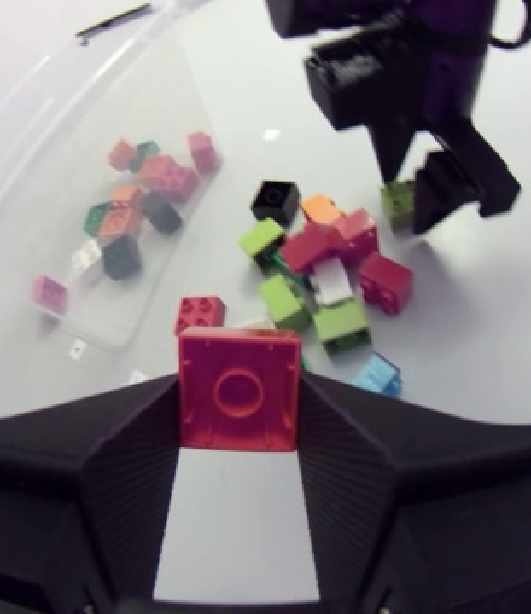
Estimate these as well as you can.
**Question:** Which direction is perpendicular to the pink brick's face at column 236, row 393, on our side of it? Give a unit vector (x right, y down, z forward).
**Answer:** x=0.04, y=0.07, z=-1.00

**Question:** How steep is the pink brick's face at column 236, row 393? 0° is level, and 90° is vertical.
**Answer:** 37 degrees

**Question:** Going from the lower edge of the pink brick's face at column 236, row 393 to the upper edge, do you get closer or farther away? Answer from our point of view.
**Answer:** Closer

